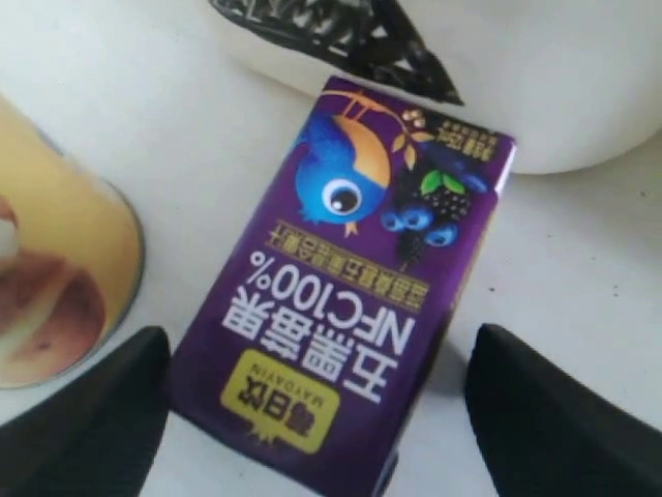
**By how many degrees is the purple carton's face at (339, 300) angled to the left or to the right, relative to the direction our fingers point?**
10 degrees left

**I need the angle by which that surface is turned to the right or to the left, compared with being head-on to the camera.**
5 degrees left

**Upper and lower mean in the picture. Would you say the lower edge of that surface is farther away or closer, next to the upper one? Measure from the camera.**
closer

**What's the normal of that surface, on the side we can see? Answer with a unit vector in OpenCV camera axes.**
[-0.10, -0.30, -0.95]

